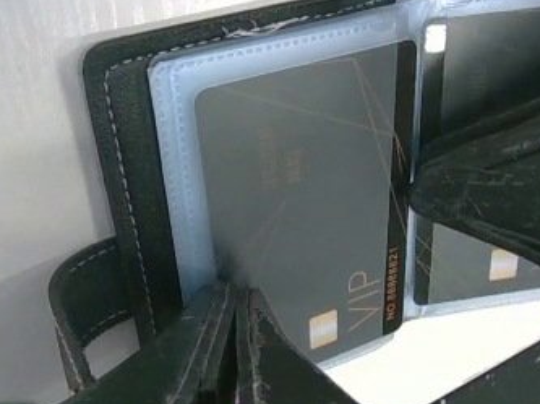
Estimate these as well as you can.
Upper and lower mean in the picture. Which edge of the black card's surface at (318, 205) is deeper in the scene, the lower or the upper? lower
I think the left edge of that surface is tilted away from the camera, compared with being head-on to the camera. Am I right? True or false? false
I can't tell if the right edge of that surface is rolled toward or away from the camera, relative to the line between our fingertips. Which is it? away
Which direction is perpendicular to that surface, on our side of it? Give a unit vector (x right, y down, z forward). x=0.49, y=0.40, z=-0.77
